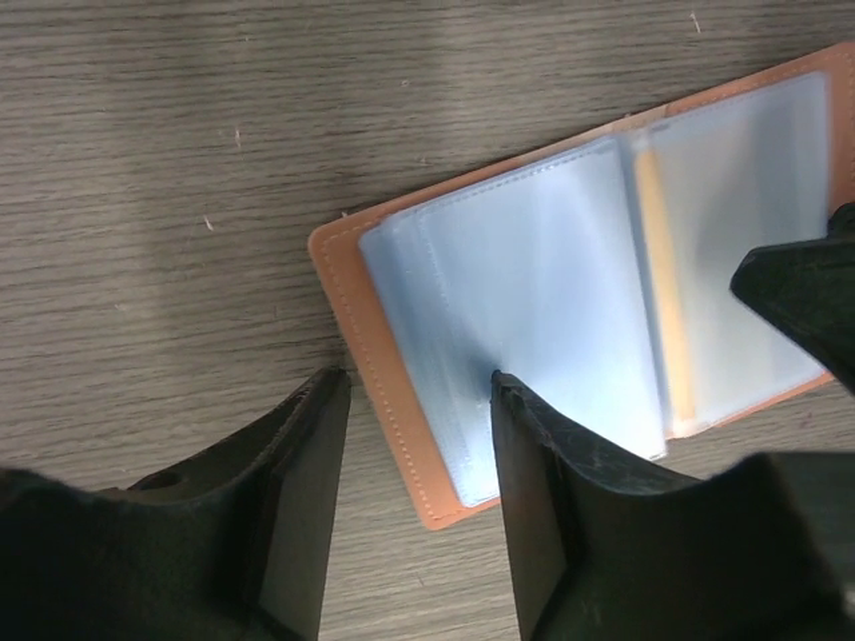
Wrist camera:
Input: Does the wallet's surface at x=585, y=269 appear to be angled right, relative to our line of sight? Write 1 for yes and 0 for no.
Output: 1
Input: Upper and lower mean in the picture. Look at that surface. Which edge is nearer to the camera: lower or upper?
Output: Upper.
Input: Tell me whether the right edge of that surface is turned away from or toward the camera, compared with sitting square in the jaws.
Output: Away.
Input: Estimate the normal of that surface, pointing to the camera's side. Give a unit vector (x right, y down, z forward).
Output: [0.16, 0.29, -0.94]
